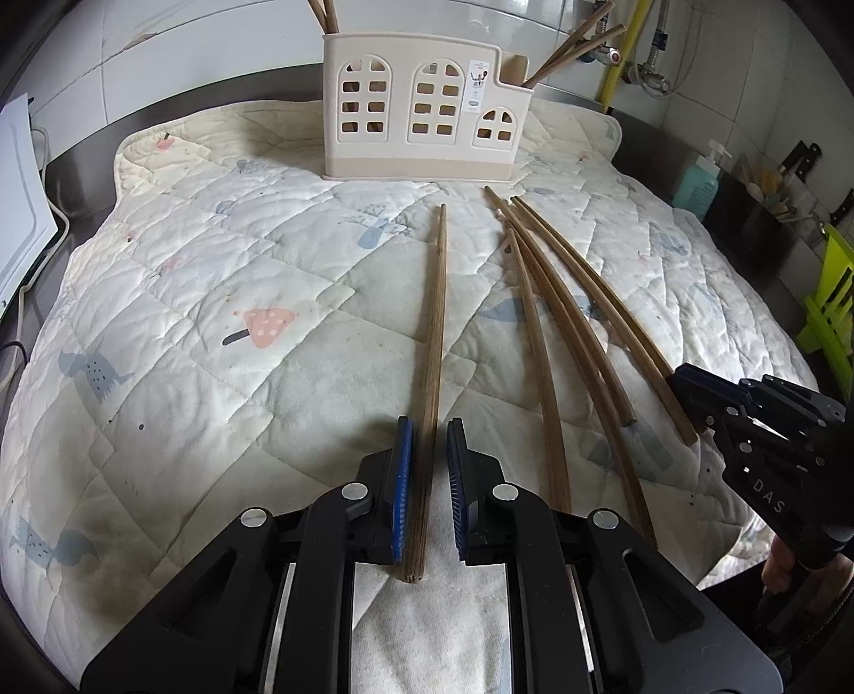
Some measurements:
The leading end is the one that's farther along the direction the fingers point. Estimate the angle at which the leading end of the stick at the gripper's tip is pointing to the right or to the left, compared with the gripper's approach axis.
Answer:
6 degrees to the right
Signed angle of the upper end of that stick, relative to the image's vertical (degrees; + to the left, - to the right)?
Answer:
-5
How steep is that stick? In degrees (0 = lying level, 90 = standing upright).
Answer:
1 degree
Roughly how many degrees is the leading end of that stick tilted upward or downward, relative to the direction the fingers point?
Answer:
36 degrees upward
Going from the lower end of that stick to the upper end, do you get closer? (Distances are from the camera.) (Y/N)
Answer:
N
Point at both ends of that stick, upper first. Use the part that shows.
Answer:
[446, 204] and [413, 583]
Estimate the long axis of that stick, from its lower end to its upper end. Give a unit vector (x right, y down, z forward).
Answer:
x=0.08, y=-0.79, z=0.61
